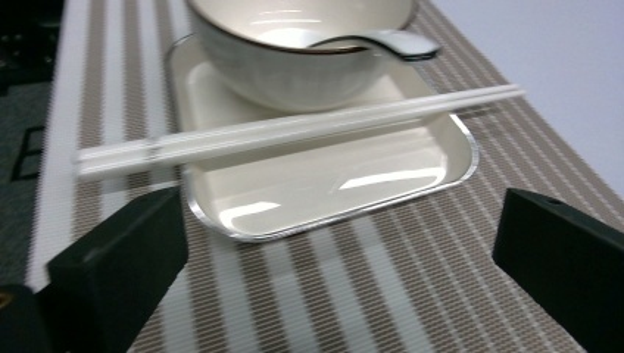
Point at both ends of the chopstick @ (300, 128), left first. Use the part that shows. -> (75, 168) and (523, 89)
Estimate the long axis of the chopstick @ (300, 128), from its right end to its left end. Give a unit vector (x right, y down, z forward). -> x=-0.93, y=0.21, z=-0.31
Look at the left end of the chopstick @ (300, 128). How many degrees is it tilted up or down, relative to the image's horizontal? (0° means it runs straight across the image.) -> 10° down.
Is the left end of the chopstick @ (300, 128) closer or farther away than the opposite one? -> Closer.
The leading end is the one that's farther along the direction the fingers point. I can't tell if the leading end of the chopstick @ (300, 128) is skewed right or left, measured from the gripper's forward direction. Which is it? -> Right.
